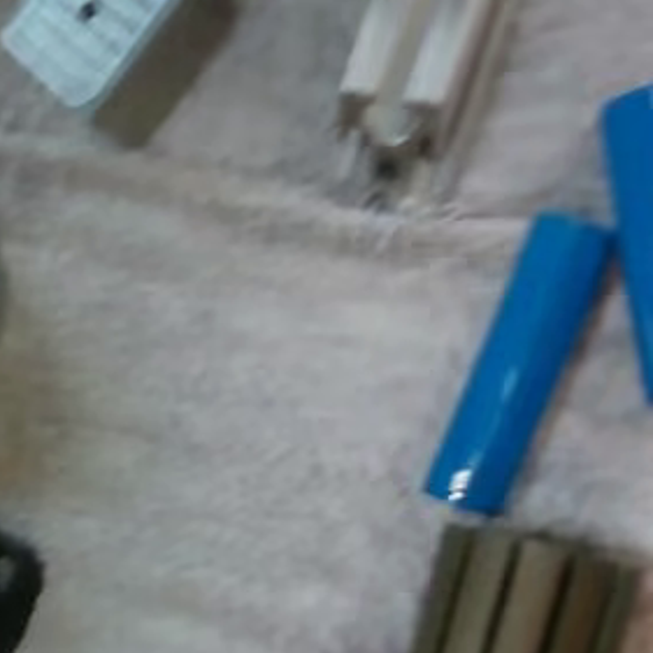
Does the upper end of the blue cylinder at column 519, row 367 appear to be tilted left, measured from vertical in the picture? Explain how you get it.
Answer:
Ends: upper column 581, row 218; lower column 459, row 507
Result: No
